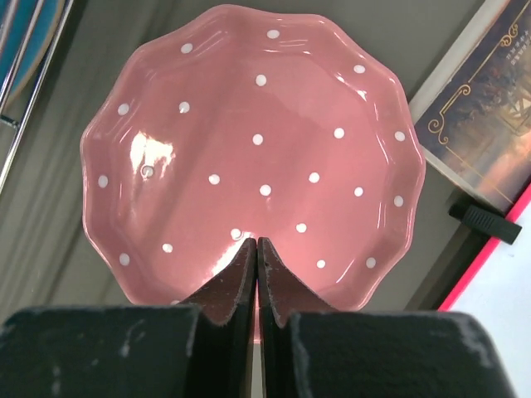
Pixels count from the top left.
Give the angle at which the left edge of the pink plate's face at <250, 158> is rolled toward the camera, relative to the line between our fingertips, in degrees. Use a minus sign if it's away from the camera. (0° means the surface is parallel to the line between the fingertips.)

5

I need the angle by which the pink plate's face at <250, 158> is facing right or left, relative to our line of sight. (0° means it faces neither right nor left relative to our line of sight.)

4° right

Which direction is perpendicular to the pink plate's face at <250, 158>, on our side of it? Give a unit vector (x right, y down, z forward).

x=0.11, y=0.23, z=-0.97

